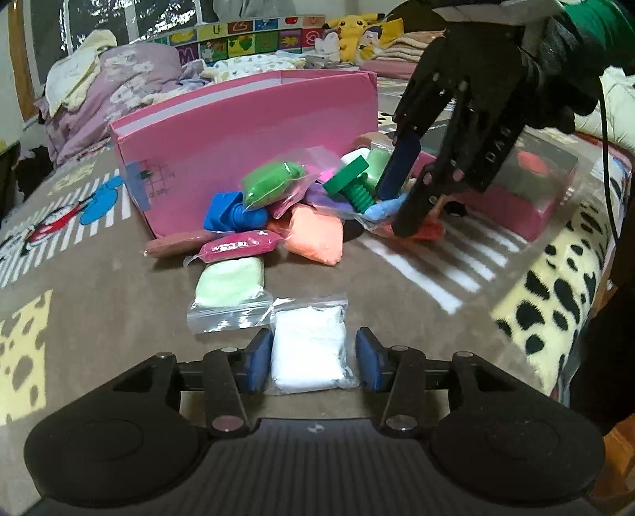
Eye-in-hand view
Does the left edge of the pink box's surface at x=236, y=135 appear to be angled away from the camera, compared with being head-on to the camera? nope
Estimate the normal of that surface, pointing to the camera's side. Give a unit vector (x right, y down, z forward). [0.64, 0.44, -0.63]
